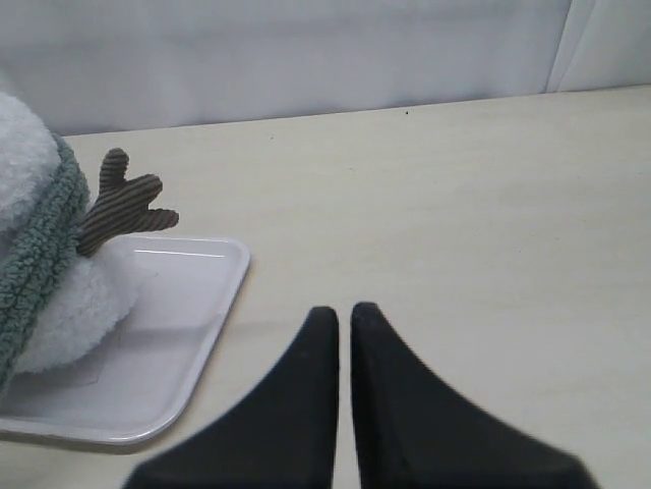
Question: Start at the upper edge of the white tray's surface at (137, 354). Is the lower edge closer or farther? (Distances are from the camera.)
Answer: closer

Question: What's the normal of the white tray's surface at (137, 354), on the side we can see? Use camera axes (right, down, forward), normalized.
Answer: (-0.05, -0.80, -0.60)

